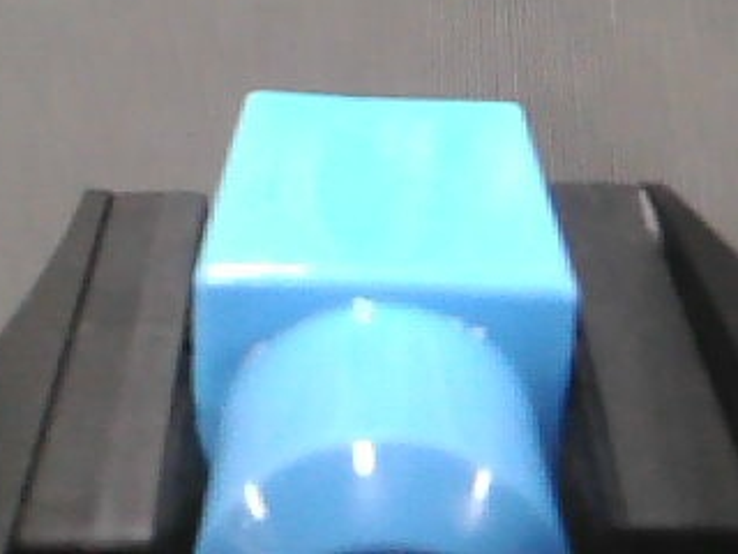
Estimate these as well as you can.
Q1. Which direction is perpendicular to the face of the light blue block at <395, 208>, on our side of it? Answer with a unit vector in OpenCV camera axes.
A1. [0.06, -0.79, -0.60]

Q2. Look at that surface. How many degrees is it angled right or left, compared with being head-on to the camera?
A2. 7° right

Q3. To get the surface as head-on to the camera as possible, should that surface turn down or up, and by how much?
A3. turn it 56° down

